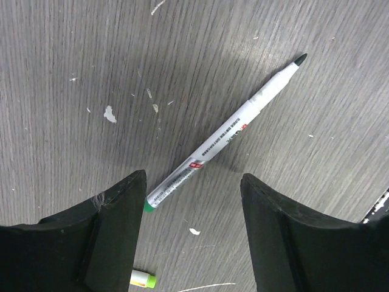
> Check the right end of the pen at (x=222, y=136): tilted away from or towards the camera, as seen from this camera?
Towards.
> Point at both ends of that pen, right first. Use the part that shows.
(x=308, y=55) and (x=144, y=209)
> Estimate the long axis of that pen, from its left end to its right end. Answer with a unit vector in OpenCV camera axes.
[0.67, -0.66, -0.33]
